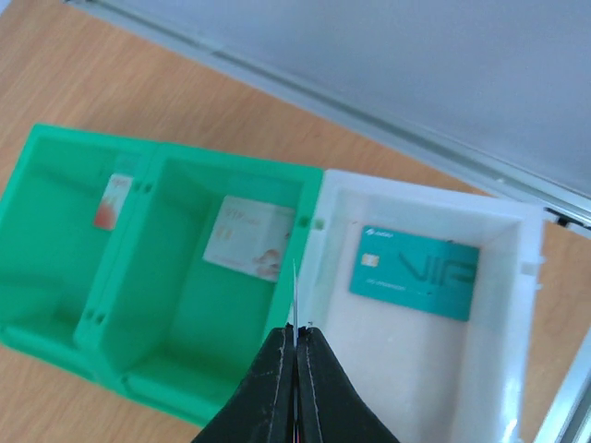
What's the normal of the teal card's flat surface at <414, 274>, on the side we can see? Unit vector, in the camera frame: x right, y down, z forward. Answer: x=-0.21, y=-0.25, z=-0.94
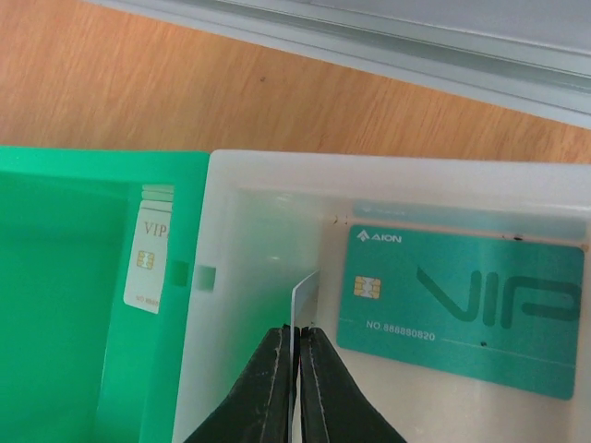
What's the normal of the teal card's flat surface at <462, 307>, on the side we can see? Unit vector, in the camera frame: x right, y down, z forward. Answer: x=-0.38, y=-0.09, z=-0.92
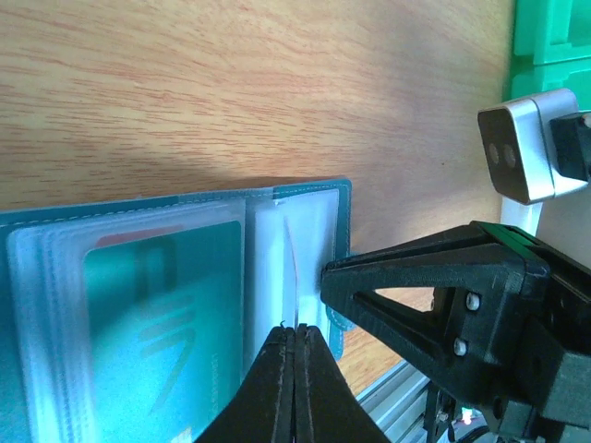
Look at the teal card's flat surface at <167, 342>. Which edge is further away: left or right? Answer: The right edge
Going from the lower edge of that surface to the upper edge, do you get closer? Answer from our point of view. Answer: Yes
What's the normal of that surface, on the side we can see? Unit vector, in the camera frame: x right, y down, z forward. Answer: x=0.77, y=0.13, z=-0.63
